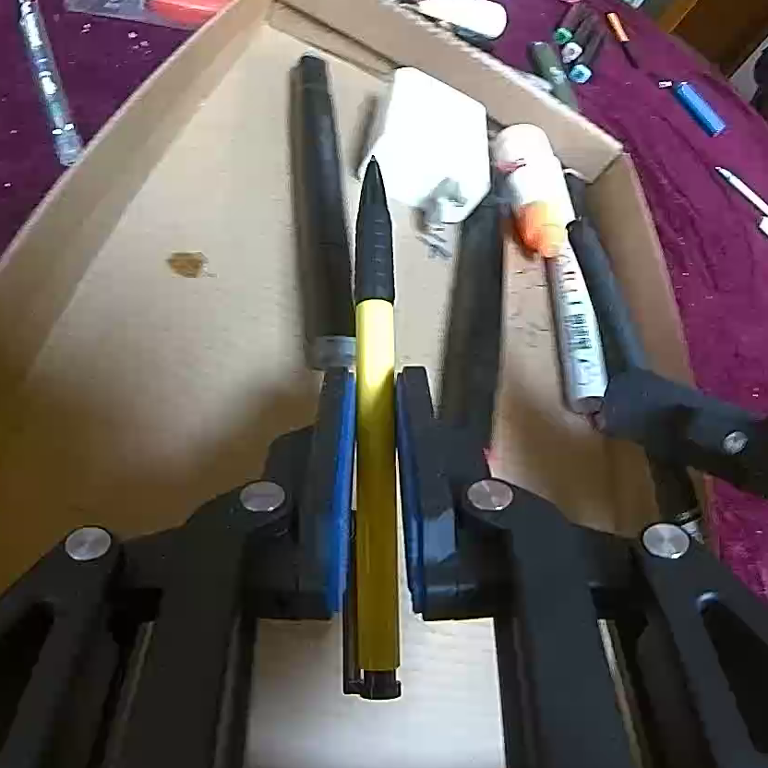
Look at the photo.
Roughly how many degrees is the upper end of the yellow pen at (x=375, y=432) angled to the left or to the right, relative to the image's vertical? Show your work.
Ends: upper (x=373, y=160); lower (x=377, y=699)
Result: 0 degrees

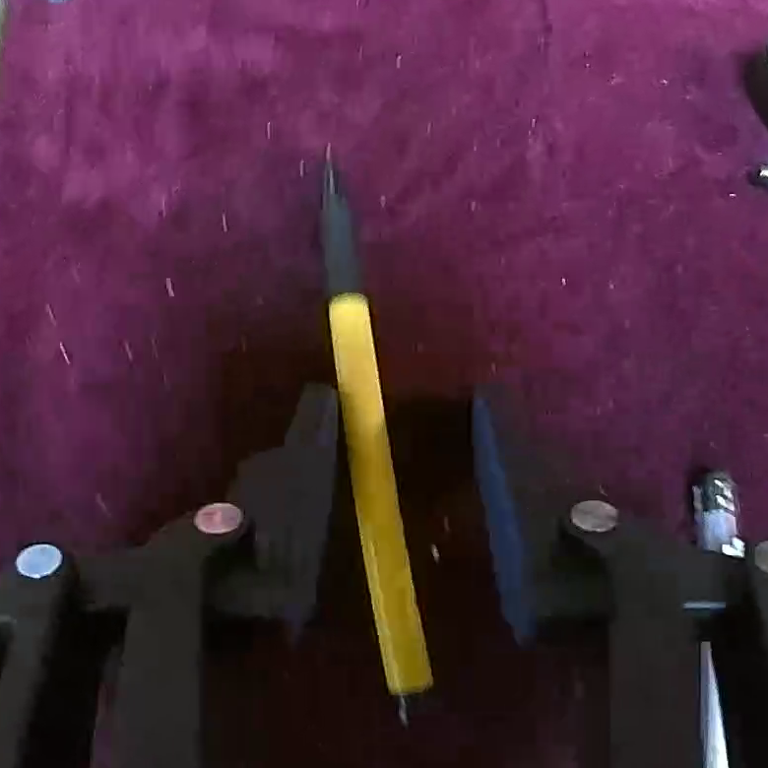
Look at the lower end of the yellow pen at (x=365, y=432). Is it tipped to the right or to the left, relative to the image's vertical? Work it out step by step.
Ends: lower (x=412, y=698); upper (x=328, y=160)
Result: right

